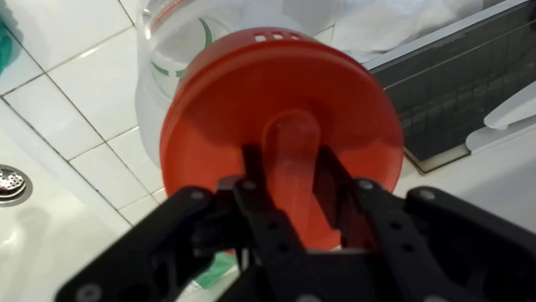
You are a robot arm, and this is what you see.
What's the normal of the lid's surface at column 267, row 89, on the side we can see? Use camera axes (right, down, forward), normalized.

x=0.19, y=0.46, z=-0.87

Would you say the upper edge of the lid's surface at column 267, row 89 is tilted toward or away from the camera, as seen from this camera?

toward the camera

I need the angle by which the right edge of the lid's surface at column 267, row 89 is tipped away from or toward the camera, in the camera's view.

away from the camera by 12°

